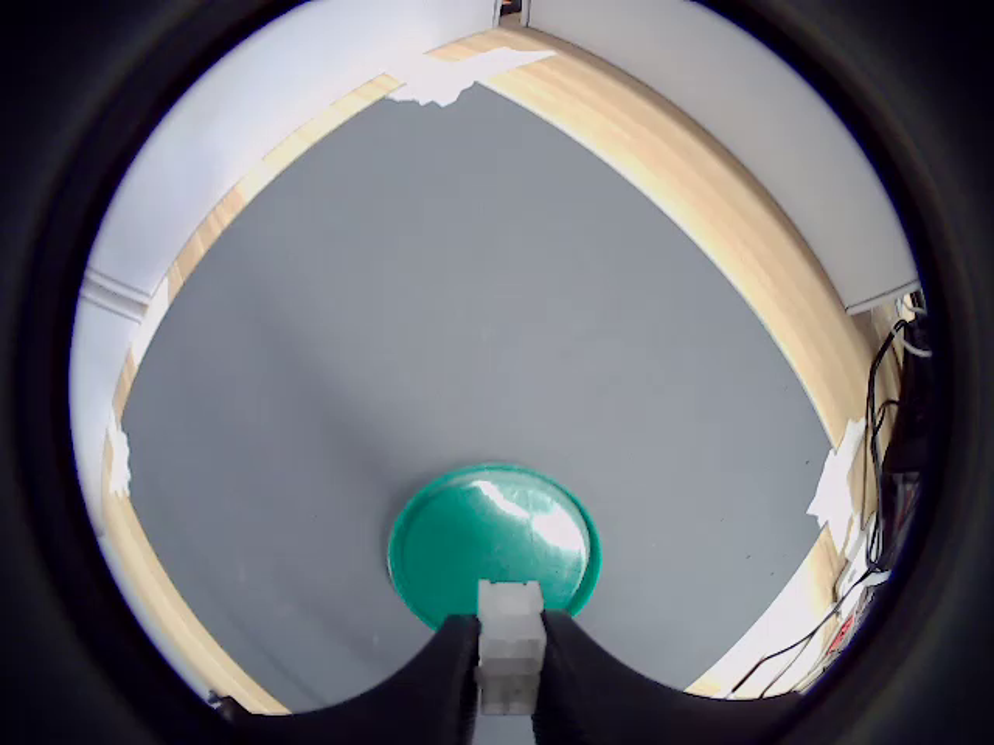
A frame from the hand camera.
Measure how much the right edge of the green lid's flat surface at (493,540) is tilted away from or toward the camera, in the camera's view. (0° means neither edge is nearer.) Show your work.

Normal (right, down, forward): [0.01, -0.13, -0.99]
Result: 0 degrees

